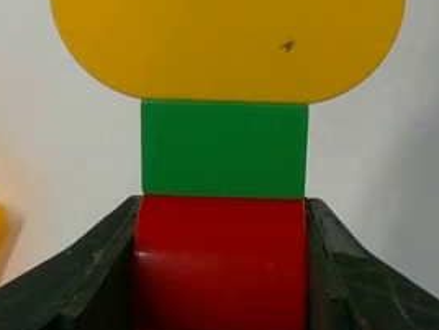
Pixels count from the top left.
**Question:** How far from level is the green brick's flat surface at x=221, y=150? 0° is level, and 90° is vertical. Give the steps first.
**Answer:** Normal (right, down, forward): (-0.08, 0.41, -0.91)
Up: (-0.50, -0.04, -0.87)
Result: 36 degrees.

